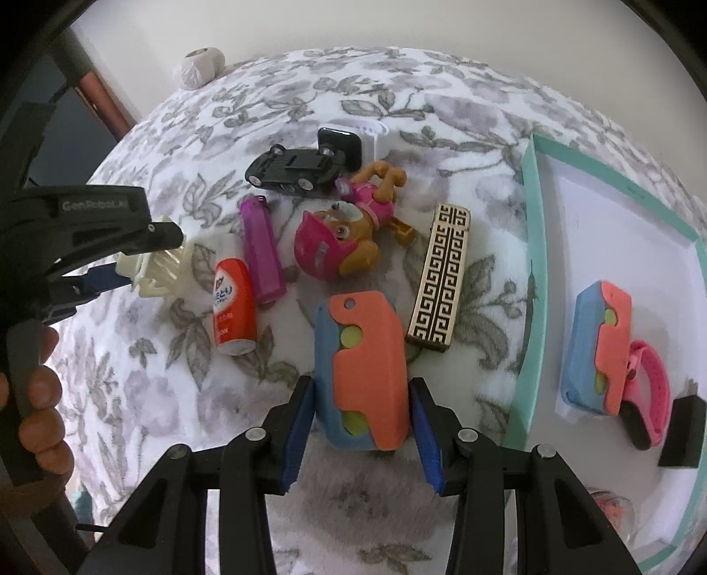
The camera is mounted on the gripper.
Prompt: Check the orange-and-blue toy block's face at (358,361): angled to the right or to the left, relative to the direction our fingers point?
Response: left

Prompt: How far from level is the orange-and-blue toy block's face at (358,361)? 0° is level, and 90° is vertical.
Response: 4 degrees

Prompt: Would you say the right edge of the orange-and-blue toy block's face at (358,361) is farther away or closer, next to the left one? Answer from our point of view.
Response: closer

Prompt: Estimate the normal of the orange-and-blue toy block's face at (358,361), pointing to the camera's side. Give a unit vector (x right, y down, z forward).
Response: x=-0.22, y=-0.38, z=-0.90

